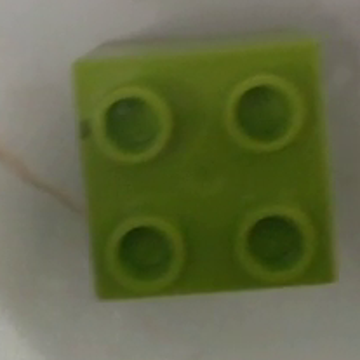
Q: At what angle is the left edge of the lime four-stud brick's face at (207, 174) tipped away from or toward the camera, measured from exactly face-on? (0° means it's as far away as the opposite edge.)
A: Away by 4°.
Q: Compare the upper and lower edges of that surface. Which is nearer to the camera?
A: Upper.
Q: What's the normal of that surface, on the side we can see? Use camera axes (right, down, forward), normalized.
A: (-0.10, 0.32, -0.94)
